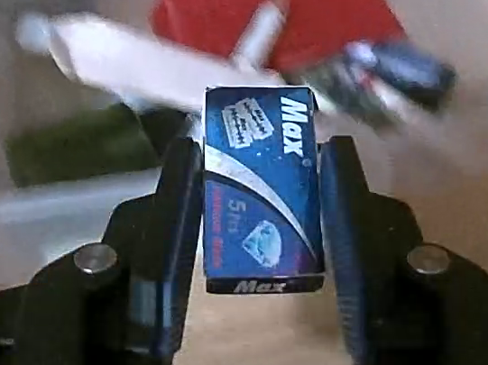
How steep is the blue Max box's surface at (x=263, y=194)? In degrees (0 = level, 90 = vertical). 18 degrees
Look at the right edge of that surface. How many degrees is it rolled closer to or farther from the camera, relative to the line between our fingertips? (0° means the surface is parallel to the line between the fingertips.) farther from the camera by 2 degrees
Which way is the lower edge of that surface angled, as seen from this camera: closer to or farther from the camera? closer to the camera
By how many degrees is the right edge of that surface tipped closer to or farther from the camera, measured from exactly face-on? farther from the camera by 2 degrees
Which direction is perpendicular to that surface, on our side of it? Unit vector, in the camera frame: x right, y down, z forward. (0.01, -0.27, -0.96)
